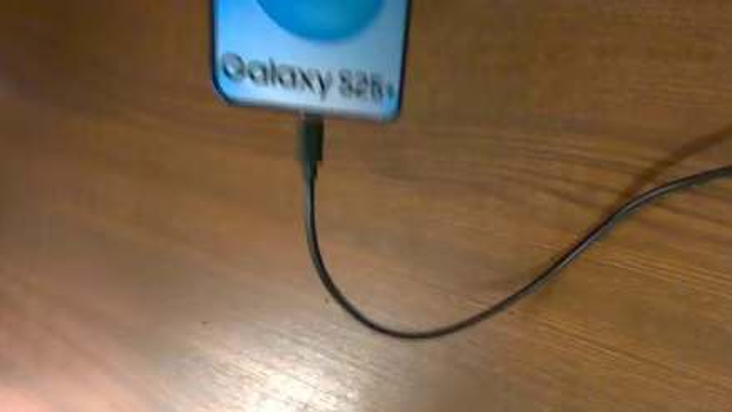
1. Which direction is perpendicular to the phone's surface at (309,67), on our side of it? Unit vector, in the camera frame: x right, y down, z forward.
[0.26, 0.16, -0.95]
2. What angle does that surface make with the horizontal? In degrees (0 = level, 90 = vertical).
57 deg
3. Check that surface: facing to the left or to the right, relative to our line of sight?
right
